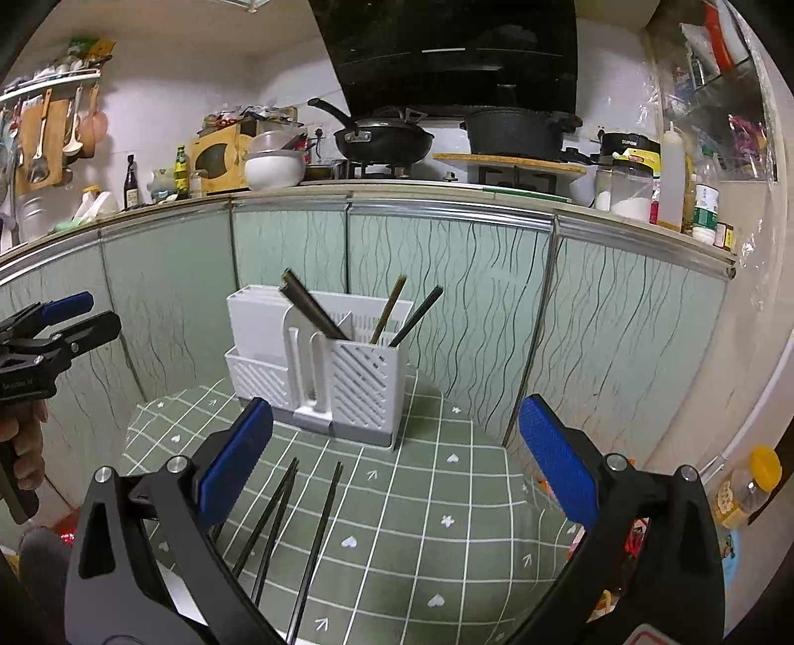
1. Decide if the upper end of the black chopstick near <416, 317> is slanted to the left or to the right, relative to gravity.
Right.
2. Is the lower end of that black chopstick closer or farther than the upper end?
Farther.
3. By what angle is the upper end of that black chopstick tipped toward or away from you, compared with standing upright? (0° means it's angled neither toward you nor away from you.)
24 degrees toward.
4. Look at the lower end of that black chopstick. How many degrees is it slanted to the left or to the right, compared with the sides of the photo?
40 degrees left.
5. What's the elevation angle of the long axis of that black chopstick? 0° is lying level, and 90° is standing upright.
56 degrees.
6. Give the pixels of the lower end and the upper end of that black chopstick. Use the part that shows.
<390, 347> and <441, 287>
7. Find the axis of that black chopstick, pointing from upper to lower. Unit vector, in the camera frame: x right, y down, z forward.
(-0.43, 0.56, 0.71)
